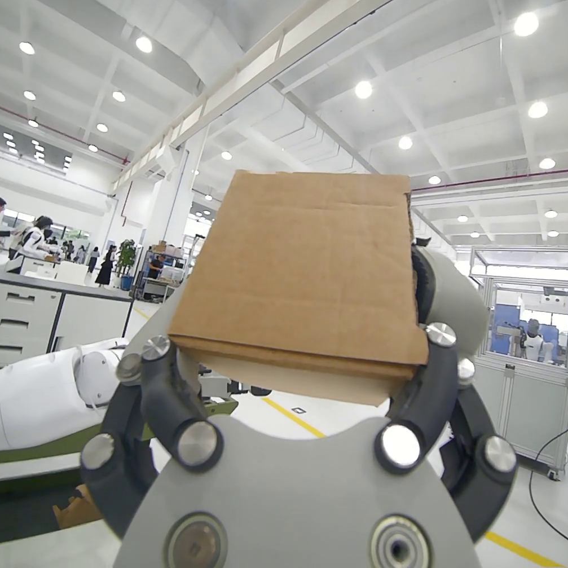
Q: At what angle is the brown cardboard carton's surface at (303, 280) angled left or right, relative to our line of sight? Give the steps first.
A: Normal (right, down, forward): [-0.15, -0.47, -0.87]
Result: 6° left
